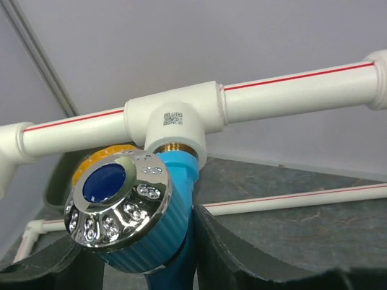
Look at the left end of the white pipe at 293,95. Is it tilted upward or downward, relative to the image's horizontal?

downward

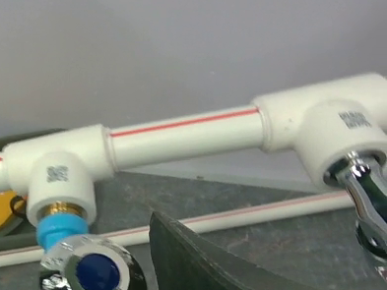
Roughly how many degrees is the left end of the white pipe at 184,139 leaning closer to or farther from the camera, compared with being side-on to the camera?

closer to the camera by 6°

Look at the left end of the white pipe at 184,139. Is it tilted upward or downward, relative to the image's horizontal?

downward

